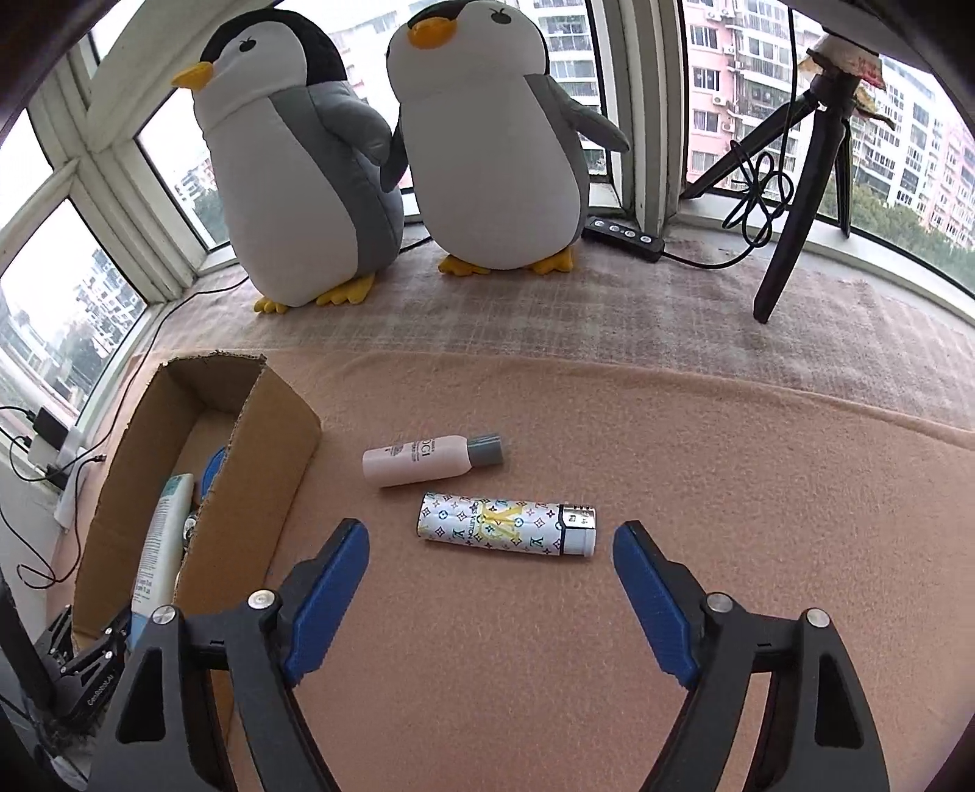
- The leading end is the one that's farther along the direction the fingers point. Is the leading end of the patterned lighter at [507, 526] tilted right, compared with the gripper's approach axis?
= no
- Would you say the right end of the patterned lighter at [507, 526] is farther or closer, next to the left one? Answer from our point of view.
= closer
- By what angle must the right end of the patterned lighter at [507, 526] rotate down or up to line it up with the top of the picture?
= turn it up by 5 degrees
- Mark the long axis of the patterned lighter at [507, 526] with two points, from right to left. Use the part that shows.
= [595, 531] and [418, 516]
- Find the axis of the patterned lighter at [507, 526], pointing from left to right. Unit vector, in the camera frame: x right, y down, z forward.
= [0.96, 0.01, -0.26]
